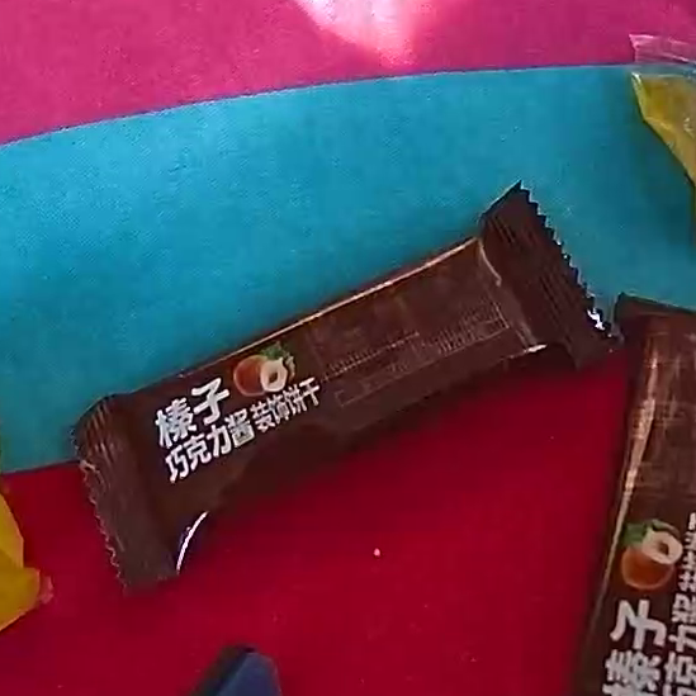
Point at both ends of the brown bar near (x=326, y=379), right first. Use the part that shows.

(x=575, y=255) and (x=87, y=516)

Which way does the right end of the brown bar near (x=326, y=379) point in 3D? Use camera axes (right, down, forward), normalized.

x=0.89, y=-0.45, z=0.07

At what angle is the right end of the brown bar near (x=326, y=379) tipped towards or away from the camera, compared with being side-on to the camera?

2° away from the camera

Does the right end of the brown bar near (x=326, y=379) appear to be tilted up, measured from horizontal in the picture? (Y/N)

Y

